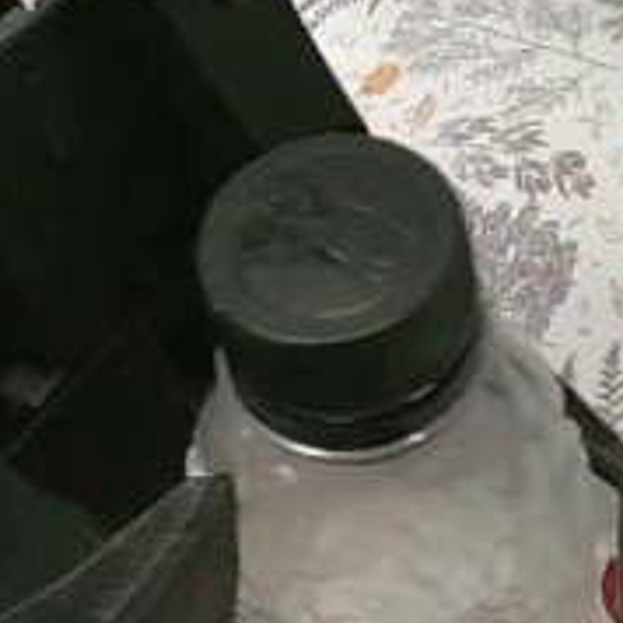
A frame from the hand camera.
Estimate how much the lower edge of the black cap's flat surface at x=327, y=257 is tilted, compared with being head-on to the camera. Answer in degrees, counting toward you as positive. 37
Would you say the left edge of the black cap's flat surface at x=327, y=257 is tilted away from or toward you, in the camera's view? away from me
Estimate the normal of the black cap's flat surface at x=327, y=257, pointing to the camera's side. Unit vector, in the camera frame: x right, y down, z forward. [-0.25, -0.56, -0.79]
